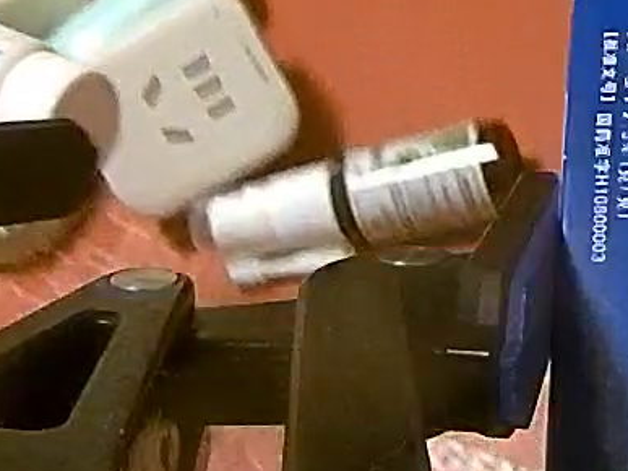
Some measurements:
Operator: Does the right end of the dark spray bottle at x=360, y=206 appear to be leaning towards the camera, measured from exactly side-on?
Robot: yes
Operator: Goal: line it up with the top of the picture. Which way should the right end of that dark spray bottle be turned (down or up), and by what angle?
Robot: turn it down by 15°
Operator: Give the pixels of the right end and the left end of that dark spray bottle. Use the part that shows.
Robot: x=526, y=159 and x=195, y=250
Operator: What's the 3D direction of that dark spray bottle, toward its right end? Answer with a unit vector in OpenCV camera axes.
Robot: (0.88, -0.25, -0.40)
